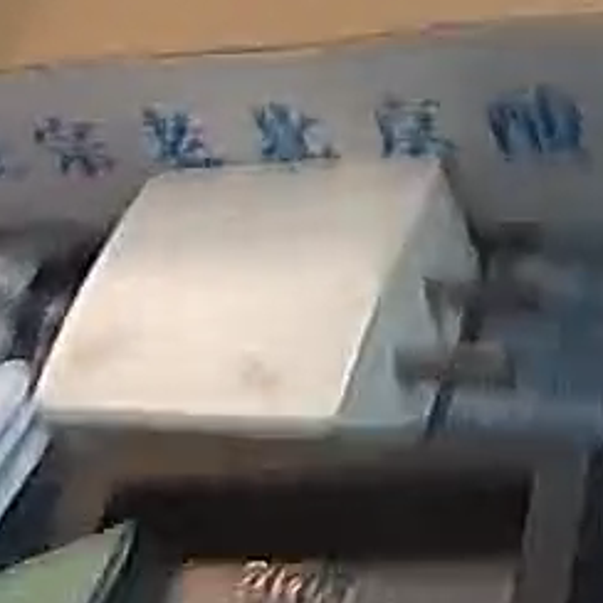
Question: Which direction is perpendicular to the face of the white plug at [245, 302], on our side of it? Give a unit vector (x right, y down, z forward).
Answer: [-0.38, -0.64, -0.67]

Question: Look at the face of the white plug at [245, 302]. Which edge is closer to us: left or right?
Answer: right

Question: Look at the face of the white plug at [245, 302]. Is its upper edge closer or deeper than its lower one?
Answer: deeper

